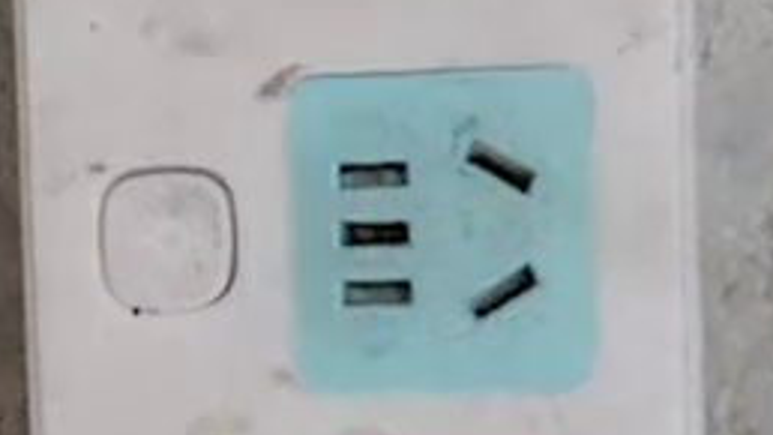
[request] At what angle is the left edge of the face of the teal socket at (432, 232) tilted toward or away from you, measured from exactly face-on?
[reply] 2° away from me
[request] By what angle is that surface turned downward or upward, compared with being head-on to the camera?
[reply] 4° downward
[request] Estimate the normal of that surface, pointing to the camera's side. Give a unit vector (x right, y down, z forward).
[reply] x=-0.06, y=0.07, z=-1.00
